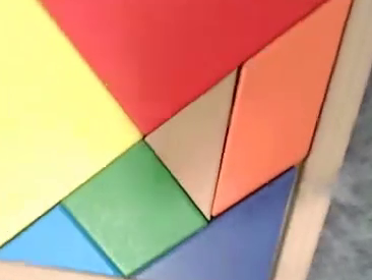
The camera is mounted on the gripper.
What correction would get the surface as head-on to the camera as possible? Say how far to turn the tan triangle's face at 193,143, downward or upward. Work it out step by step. Normal (right, down, forward): [-0.04, 0.21, -0.98]
Result: Turn it up by 13°
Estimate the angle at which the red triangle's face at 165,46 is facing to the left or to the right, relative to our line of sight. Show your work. Normal (right, down, forward): [-0.05, 0.18, -0.98]
Result: Left by 6°
